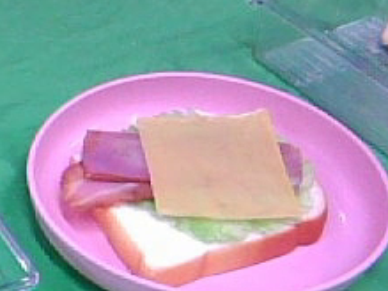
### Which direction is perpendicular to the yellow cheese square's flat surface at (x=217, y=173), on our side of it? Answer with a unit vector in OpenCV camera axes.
[0.21, -0.72, -0.66]

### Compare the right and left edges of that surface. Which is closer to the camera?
Left.

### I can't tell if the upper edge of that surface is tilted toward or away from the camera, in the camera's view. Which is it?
Away.

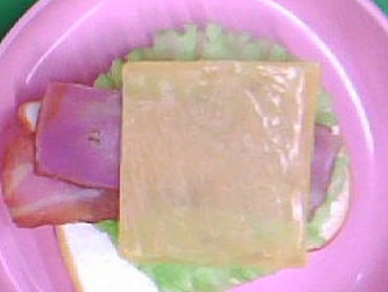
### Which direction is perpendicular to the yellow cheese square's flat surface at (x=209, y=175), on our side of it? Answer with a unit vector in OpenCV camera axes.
[0.34, 0.08, -0.94]

